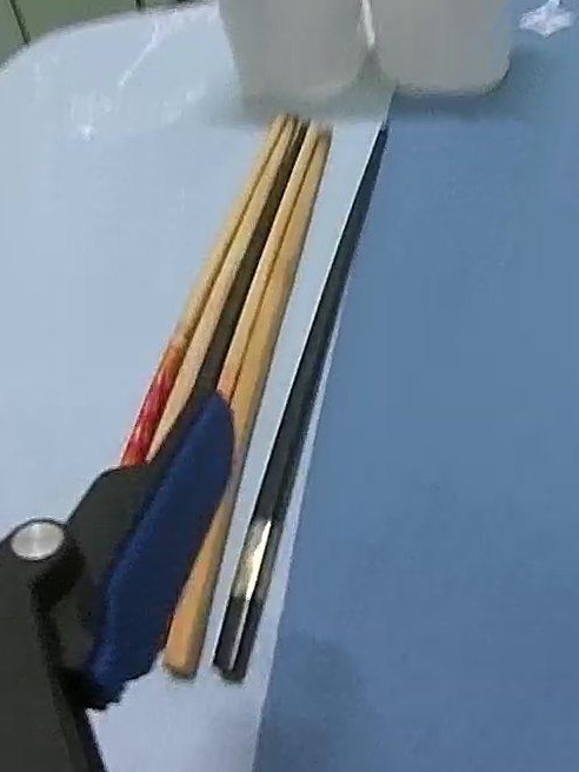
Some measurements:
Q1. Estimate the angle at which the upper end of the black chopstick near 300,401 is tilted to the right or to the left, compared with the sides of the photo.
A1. 16° right

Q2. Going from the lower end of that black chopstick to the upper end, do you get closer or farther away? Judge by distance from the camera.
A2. farther away

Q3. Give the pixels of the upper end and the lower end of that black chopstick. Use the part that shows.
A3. 386,122 and 225,679

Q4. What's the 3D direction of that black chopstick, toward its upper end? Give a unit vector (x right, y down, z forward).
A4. (0.24, -0.77, 0.60)

